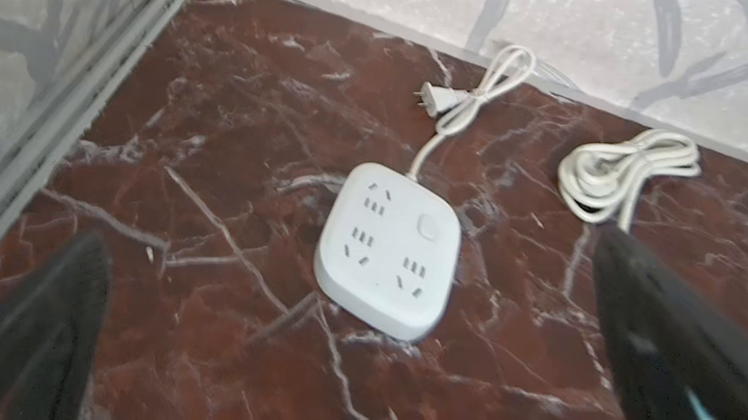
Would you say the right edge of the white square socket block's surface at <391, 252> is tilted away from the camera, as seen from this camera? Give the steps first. Normal (right, down, forward): x=0.24, y=-0.44, z=-0.86
Result: yes
